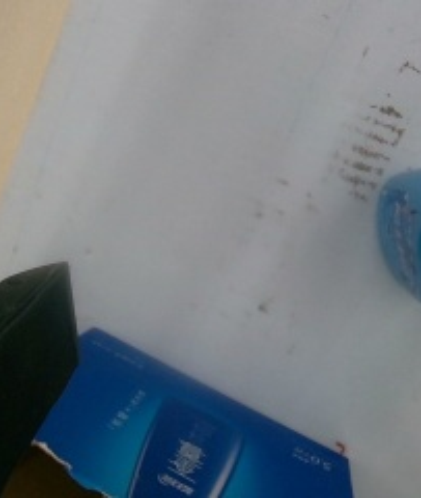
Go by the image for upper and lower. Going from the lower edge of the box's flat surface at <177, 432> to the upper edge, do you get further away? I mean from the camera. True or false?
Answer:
true
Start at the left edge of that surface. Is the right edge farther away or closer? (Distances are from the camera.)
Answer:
farther away
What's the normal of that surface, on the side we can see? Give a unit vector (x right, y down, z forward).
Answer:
x=0.43, y=-0.88, z=-0.20
